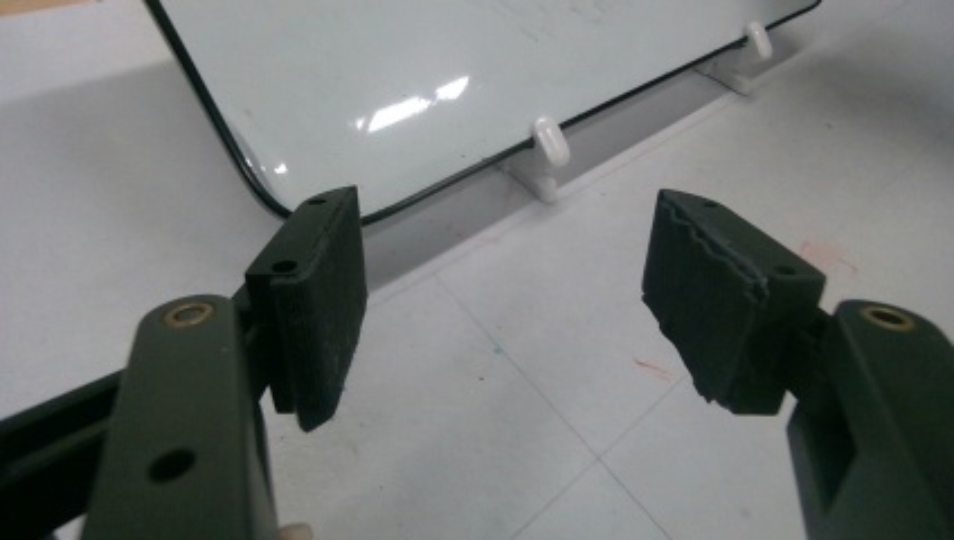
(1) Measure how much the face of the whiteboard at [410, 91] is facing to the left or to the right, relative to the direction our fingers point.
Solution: right by 29 deg
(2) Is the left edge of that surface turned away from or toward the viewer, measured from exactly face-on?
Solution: toward
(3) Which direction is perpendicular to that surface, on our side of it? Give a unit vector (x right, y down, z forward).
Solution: x=0.46, y=-0.04, z=-0.89
